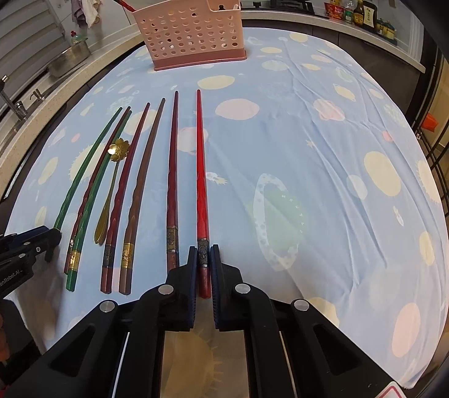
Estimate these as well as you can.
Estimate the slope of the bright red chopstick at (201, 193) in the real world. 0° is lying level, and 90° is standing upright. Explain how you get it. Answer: Ends: upper (198, 89); lower (205, 298)
Axis, lower to upper (right, down, forward): [-0.08, -0.86, 0.50]
Up: [-0.10, -0.48, -0.87]
Result: 1°
